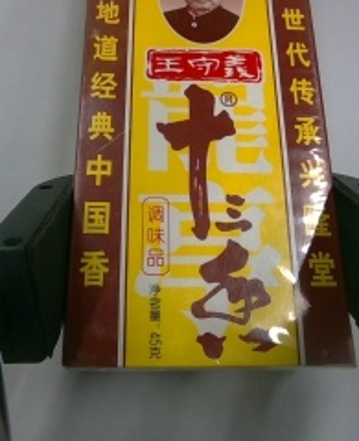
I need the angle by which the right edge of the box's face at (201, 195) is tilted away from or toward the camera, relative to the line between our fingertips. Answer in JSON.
{"direction": "away", "degrees": 4}
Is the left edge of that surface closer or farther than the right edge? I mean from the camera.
Closer.
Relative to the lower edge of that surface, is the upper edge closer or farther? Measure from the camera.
Farther.
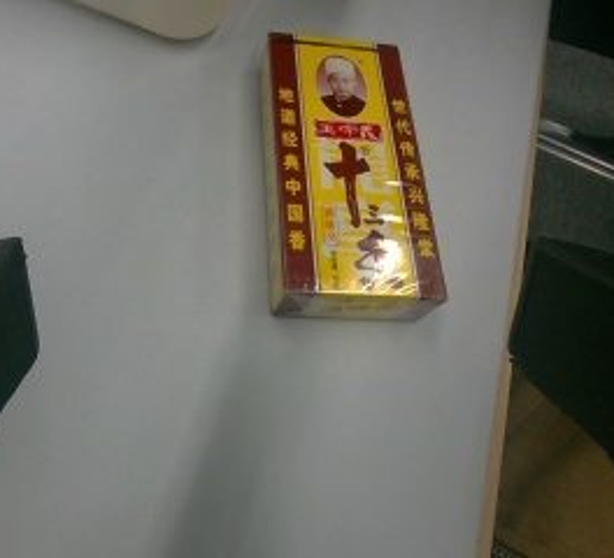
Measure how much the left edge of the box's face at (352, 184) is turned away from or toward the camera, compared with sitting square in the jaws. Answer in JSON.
{"direction": "toward", "degrees": 8}
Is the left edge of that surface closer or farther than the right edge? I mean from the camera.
Closer.
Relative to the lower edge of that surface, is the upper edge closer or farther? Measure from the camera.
Farther.
